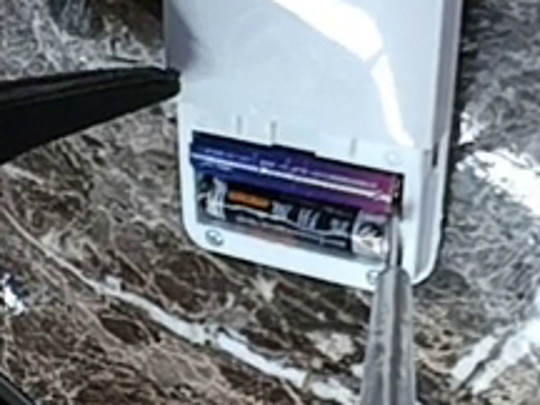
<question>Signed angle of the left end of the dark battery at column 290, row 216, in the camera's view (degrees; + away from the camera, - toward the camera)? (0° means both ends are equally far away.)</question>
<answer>21</answer>
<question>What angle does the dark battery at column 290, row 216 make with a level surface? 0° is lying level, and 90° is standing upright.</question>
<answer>1 deg</answer>
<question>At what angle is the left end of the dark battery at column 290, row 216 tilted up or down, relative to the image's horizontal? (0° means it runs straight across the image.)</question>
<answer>13 deg up</answer>
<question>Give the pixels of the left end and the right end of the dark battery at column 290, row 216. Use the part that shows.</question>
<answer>column 191, row 193 and column 390, row 239</answer>
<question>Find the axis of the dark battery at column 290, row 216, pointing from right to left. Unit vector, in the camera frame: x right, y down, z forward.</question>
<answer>(-0.90, -0.21, 0.37)</answer>
